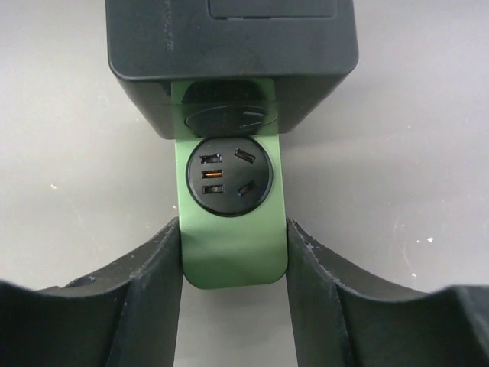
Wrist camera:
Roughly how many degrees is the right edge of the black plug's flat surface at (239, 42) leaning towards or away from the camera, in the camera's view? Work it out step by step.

Normal (right, down, forward): [0.09, -0.04, -1.00]
Result: away by 5 degrees

